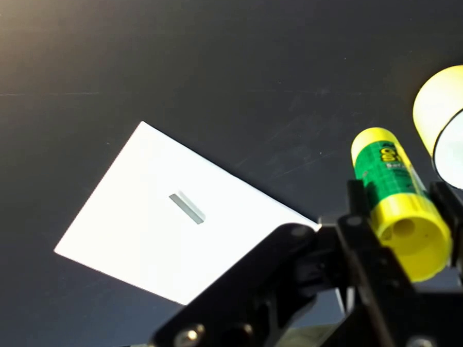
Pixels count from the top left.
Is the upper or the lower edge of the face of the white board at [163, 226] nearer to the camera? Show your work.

Normal (right, down, forward): (-0.13, 0.56, -0.82)
Result: Upper

